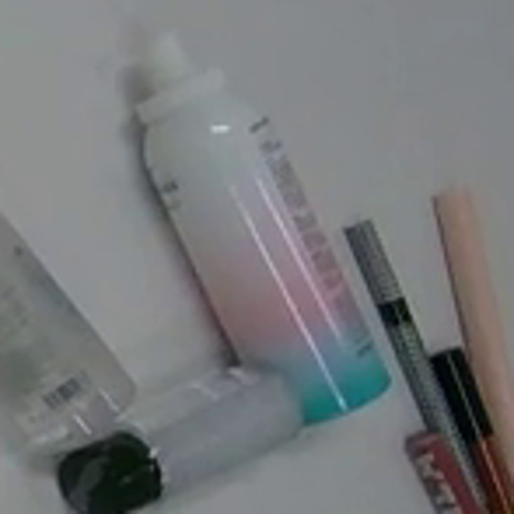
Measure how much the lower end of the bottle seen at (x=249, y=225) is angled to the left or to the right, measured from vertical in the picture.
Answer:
28 degrees to the right
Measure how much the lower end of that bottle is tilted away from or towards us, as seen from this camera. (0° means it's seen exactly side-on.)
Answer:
4 degrees away from us
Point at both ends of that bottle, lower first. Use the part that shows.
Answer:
(x=347, y=410) and (x=151, y=44)
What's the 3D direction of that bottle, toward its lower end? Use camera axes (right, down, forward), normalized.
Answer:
[0.45, 0.89, 0.09]
